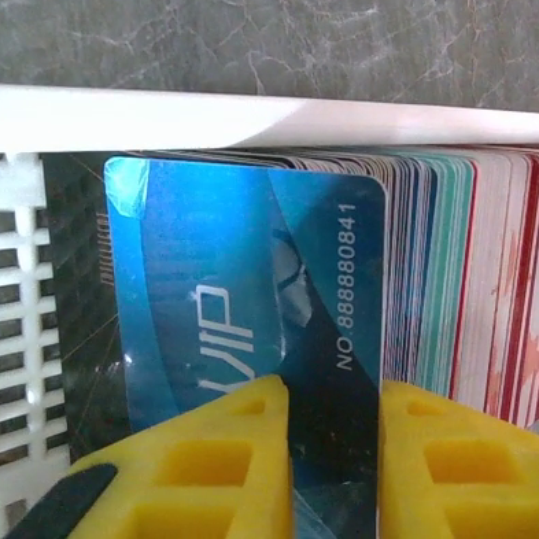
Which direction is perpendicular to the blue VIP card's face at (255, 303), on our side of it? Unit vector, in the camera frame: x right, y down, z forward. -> [-0.54, 0.30, -0.79]
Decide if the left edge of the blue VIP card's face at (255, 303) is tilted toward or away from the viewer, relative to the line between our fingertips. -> away
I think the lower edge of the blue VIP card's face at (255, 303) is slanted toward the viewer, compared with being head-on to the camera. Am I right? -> no
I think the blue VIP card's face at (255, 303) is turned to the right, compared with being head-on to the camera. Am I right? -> no
